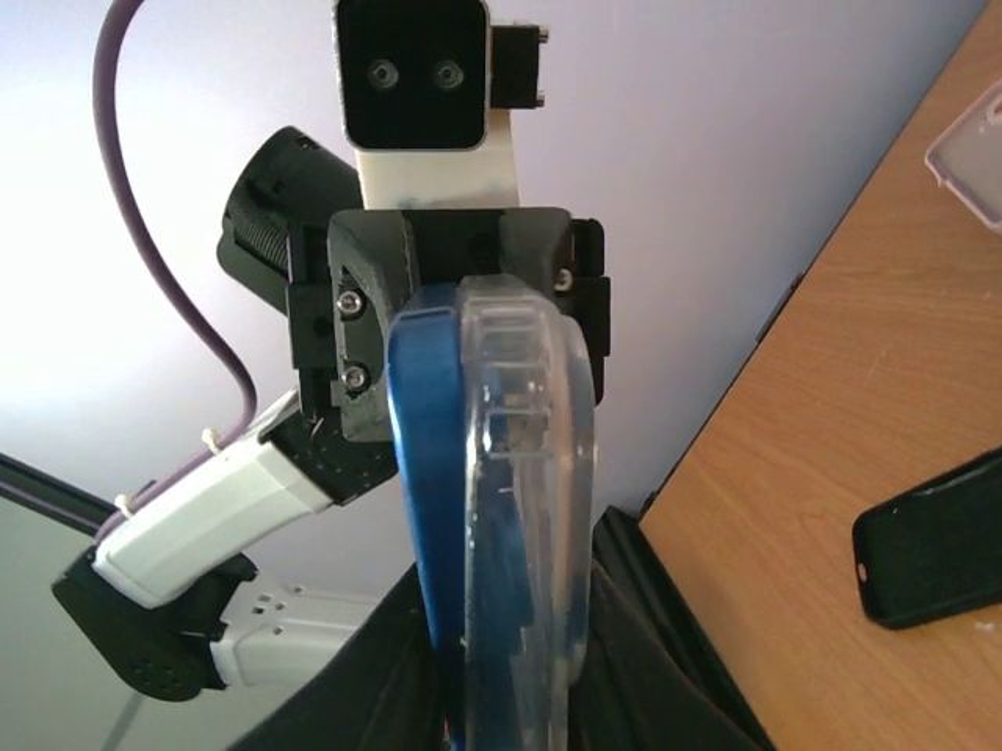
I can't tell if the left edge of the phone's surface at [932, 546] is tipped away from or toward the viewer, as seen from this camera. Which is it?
Away
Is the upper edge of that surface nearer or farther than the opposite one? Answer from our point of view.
Farther
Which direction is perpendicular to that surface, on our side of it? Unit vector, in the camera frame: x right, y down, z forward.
x=-0.85, y=-0.49, z=-0.19
